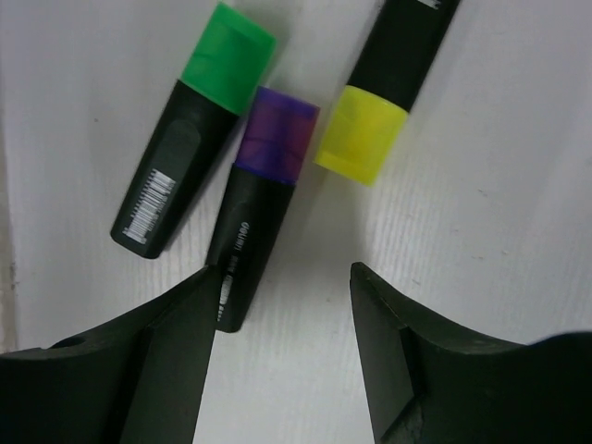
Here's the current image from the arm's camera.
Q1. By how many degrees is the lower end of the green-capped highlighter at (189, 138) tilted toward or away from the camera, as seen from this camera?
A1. away by 12 degrees

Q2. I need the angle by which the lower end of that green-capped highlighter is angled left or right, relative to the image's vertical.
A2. left by 27 degrees

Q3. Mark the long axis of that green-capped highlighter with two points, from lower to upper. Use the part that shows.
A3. (132, 252) and (250, 20)

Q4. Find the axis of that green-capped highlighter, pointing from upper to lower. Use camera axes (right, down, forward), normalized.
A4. (-0.51, 0.82, 0.24)

